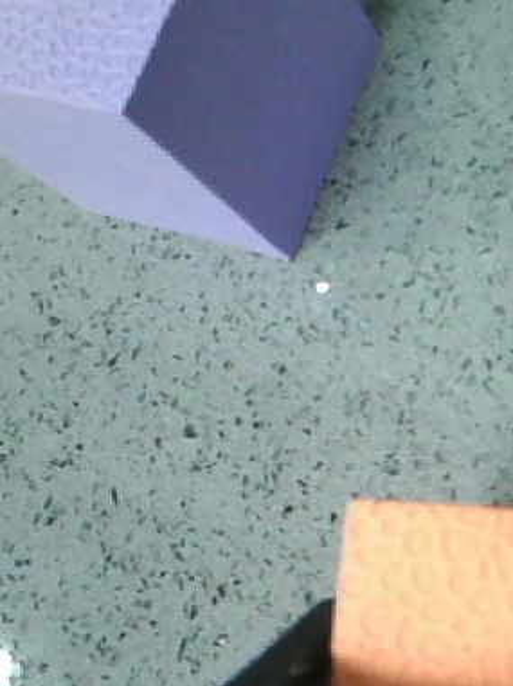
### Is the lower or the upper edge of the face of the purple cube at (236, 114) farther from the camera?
Lower

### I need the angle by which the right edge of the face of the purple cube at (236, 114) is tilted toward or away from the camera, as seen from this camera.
Away by 53°

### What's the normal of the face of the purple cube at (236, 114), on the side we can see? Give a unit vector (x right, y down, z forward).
(0.80, 0.25, -0.54)

